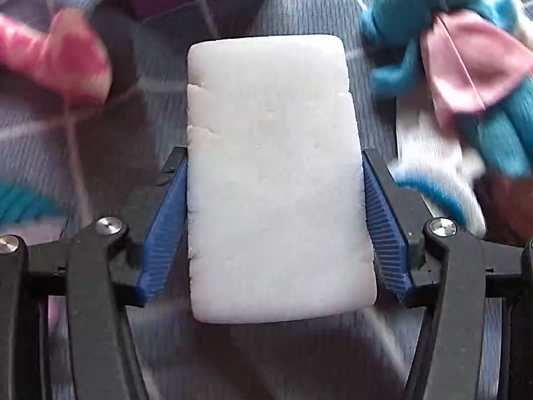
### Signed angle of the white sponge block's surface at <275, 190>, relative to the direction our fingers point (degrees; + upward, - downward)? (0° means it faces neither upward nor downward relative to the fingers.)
42

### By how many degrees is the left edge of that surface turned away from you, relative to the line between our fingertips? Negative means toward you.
-1

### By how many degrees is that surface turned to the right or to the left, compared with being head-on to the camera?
2 deg to the right

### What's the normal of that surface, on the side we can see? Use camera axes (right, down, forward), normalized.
(0.01, -0.08, -1.00)

